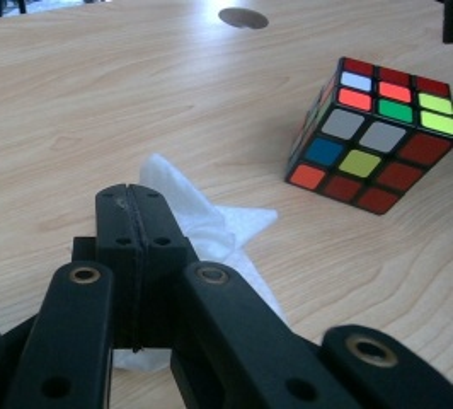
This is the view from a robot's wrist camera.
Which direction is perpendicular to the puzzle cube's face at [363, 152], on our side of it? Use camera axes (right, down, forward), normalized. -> [-0.22, 0.65, -0.72]
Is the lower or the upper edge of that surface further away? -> the lower edge
